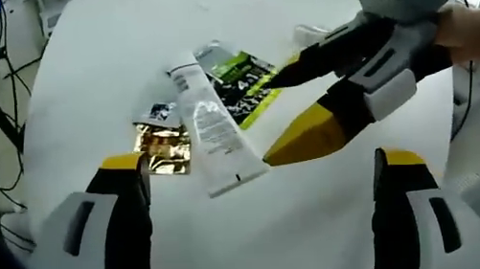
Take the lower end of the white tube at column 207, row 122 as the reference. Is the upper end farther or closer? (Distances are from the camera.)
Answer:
farther
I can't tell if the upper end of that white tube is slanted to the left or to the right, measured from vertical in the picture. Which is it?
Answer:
left
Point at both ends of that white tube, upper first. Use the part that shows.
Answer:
column 182, row 55 and column 238, row 186
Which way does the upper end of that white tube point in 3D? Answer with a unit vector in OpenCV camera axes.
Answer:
(-0.43, -0.84, 0.34)
